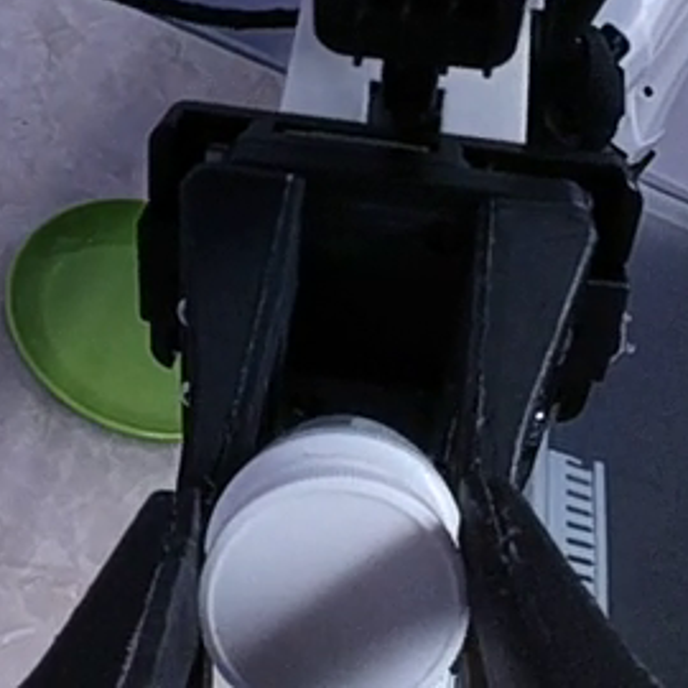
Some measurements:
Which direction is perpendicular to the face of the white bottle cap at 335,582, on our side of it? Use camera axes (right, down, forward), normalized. (0.07, -0.06, -1.00)
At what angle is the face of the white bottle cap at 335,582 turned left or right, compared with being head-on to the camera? right by 4°
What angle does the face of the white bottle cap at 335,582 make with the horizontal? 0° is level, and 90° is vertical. 38°
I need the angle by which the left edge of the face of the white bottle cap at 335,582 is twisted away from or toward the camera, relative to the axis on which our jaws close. toward the camera by 3°
